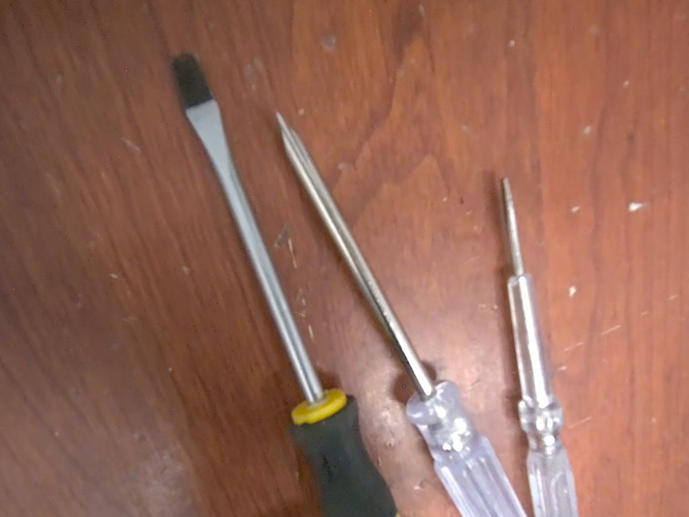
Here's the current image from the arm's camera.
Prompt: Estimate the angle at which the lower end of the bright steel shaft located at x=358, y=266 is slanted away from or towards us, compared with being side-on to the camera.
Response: away from us by 7 deg

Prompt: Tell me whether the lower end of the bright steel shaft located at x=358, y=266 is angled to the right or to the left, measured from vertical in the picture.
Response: to the right

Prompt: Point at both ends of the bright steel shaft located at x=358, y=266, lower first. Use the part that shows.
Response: x=429, y=395 and x=276, y=114

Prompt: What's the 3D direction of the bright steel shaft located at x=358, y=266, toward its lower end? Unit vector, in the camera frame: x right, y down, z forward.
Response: x=0.52, y=0.85, z=0.07

